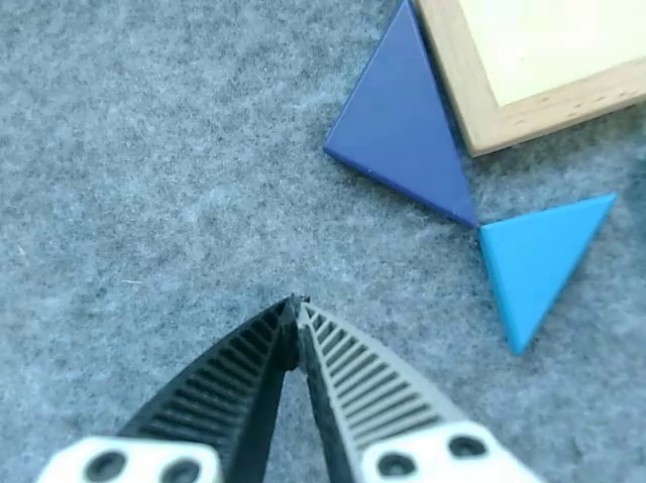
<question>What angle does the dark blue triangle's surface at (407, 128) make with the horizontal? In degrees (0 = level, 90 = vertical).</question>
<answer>1°.</answer>
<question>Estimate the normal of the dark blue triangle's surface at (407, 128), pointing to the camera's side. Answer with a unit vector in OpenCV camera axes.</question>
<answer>[-0.16, -0.06, -0.99]</answer>
